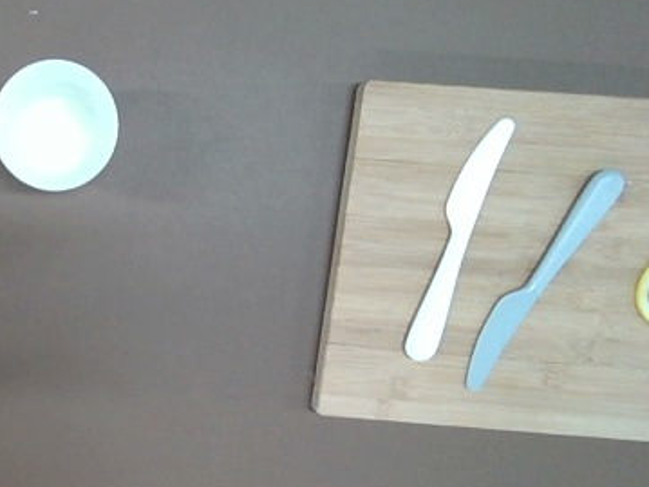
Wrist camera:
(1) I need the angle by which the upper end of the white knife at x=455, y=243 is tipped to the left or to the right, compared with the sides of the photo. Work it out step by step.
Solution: Ends: upper x=495, y=116; lower x=417, y=360
Result: 18° right.
